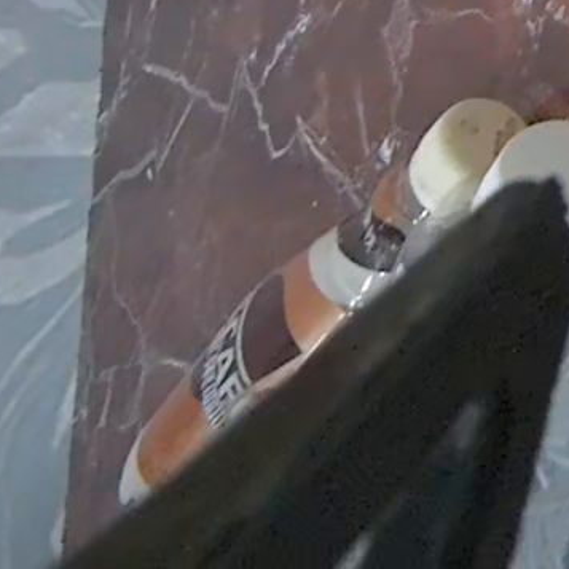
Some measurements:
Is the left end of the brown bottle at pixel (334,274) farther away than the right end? Yes
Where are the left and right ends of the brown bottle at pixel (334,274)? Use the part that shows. (113,492) and (508,103)
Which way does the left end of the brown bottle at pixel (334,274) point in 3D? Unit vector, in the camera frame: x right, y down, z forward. x=-0.51, y=0.50, z=0.70
